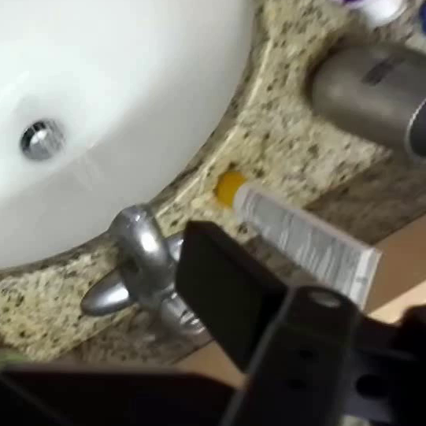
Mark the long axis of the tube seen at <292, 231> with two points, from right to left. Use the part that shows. <380, 290> and <216, 180>
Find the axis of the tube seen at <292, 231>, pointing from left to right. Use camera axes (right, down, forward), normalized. (0.54, 0.45, -0.72)
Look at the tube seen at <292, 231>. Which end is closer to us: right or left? Right.
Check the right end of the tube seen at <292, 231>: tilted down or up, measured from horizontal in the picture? Down.
